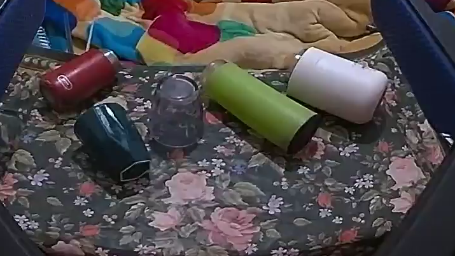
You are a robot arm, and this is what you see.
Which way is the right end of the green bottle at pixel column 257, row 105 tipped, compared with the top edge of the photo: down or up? down
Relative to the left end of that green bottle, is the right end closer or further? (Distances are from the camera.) closer
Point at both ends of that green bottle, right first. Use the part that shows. column 310, row 138 and column 204, row 68
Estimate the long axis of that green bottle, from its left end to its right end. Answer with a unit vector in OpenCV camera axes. [0.68, 0.58, -0.45]
